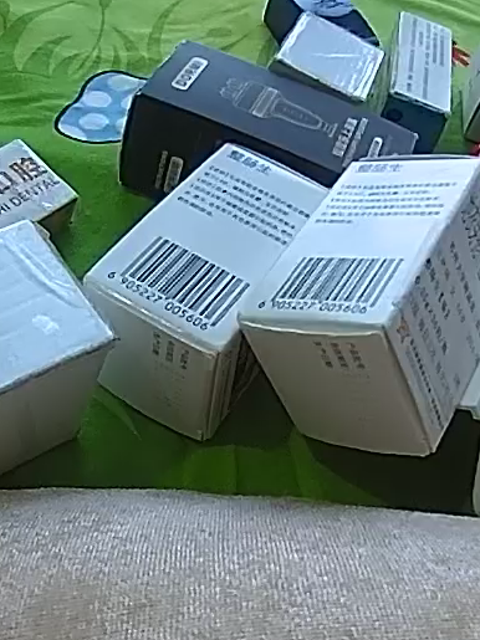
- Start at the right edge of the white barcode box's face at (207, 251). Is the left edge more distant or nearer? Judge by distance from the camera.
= Nearer
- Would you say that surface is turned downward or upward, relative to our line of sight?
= Upward
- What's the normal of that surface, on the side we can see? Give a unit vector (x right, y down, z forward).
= x=0.15, y=-0.59, z=-0.79
